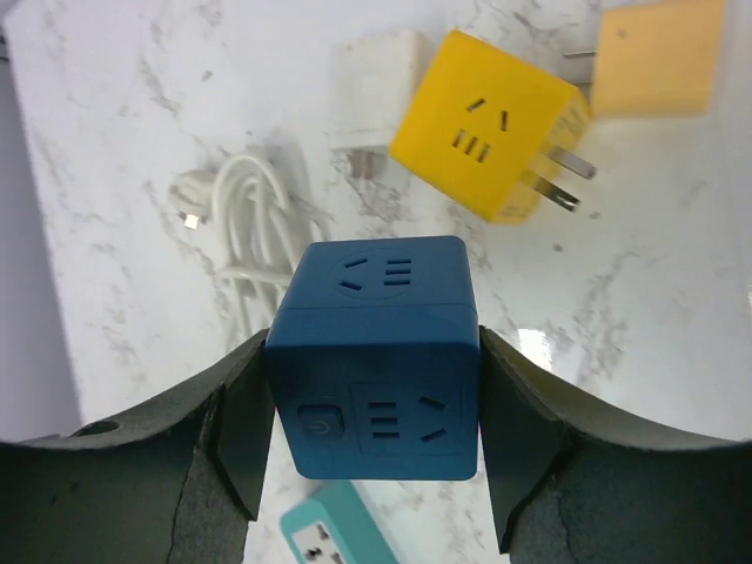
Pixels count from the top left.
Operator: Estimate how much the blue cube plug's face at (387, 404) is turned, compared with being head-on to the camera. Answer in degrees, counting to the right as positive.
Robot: -5
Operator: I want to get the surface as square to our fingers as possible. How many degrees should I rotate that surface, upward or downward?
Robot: turn it 20 degrees down
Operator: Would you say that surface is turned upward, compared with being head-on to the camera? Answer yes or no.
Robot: no
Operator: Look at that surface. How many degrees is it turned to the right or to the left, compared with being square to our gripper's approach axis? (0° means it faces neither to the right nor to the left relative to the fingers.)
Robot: 4 degrees left
